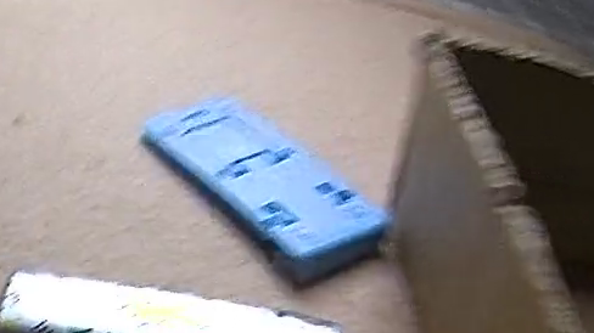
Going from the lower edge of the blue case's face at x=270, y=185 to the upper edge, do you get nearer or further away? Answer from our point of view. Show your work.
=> Normal (right, down, forward): (0.11, -0.82, -0.57)
Result: Further away
